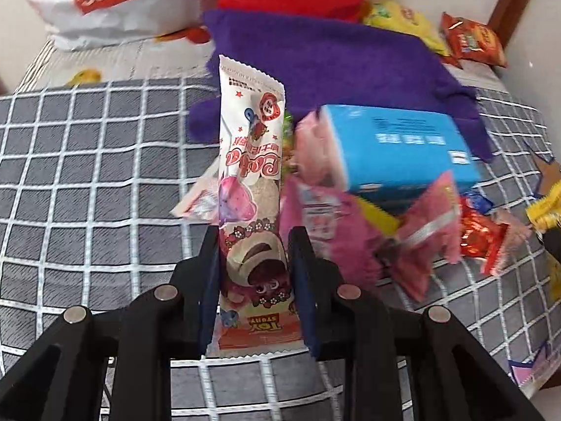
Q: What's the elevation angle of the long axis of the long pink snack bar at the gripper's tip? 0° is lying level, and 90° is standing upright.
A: 15°
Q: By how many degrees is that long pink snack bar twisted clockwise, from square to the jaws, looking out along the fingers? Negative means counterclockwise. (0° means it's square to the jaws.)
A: -2
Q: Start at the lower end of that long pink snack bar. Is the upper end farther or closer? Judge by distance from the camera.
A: Farther
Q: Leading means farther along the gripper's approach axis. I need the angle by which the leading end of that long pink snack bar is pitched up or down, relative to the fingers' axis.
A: Up by 52°
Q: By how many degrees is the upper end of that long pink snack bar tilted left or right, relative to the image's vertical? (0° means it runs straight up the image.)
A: Left by 2°
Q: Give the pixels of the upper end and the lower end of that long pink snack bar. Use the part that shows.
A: 248,54 and 256,352
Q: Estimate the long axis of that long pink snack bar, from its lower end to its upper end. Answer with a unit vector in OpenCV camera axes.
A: x=-0.05, y=-0.97, z=0.22
